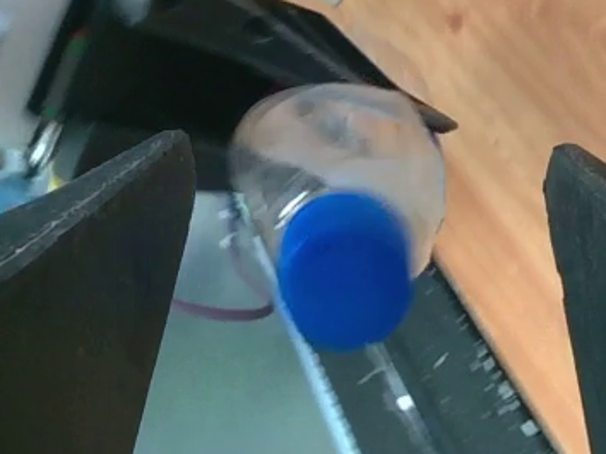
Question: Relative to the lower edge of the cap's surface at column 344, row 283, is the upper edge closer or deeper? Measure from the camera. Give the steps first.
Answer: Normal (right, down, forward): [-0.01, 0.38, -0.92]
Result: Closer

